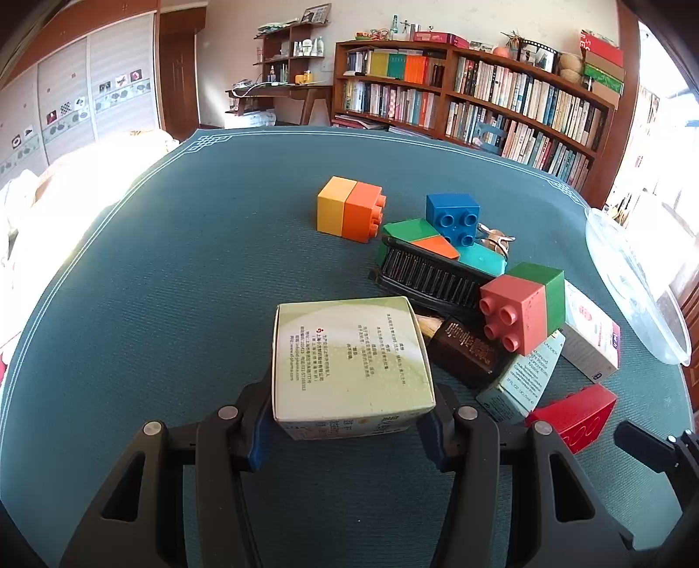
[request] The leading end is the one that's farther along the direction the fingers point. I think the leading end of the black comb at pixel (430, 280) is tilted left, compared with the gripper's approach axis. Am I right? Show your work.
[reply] Ends: left (373, 257); right (486, 304)
Axis, right to left (right, down, forward): x=-0.86, y=-0.37, z=0.36
Fingers: x=-0.03, y=-0.24, z=0.97
Result: Yes.
